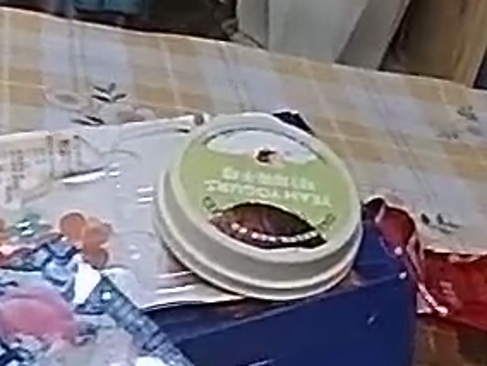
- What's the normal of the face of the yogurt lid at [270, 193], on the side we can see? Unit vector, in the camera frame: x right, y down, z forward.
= [0.22, -0.69, -0.69]
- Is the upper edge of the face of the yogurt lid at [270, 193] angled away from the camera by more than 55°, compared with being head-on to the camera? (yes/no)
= No.
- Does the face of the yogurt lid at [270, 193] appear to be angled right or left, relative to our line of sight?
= Right.
